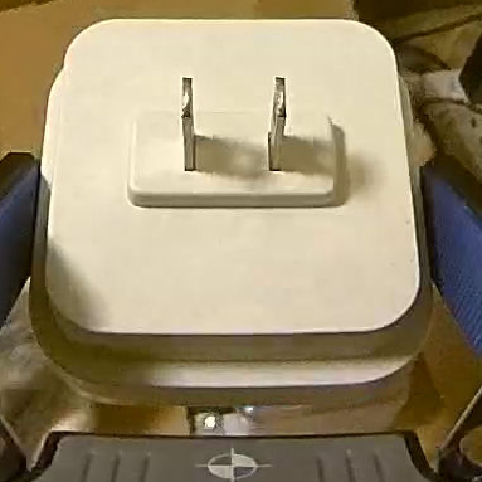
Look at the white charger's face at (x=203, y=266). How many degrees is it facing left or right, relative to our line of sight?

2° left

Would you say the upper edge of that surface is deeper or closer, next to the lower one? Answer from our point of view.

deeper

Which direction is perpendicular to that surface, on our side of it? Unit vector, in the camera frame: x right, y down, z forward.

(0.00, -0.43, -0.90)

